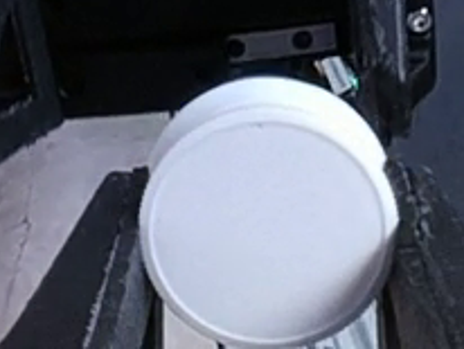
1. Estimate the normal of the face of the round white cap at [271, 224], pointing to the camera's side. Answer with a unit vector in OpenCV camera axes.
(-0.05, 0.22, -0.97)
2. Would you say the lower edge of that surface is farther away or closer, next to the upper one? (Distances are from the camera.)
Farther away.
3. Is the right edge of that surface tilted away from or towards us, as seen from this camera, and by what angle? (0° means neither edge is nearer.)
0°.
